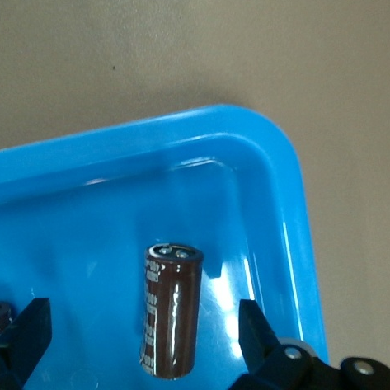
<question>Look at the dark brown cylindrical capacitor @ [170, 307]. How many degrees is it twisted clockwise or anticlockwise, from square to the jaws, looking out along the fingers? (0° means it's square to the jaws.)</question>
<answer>Clockwise by 7°</answer>
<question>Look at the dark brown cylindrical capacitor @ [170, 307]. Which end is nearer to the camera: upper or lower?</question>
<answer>Upper</answer>
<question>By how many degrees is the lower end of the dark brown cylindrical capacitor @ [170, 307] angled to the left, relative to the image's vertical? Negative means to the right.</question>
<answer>7</answer>
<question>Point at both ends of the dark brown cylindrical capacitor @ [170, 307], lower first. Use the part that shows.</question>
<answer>[161, 377] and [177, 244]</answer>
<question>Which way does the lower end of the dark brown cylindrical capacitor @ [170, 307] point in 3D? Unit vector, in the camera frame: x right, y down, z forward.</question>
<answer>[-0.12, 0.97, 0.19]</answer>
